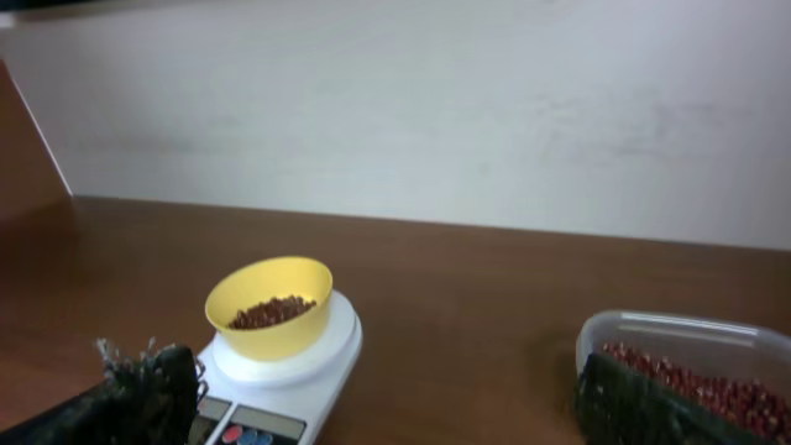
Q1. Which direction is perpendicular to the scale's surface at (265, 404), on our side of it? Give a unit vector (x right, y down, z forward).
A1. (-0.09, -0.85, -0.52)

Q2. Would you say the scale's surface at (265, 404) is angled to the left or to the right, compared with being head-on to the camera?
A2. Left.

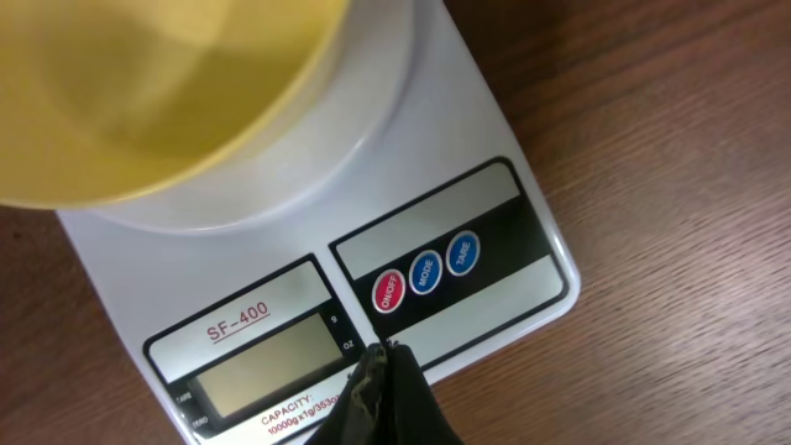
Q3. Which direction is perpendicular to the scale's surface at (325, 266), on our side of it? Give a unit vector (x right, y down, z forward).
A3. (0.03, 0.08, -1.00)

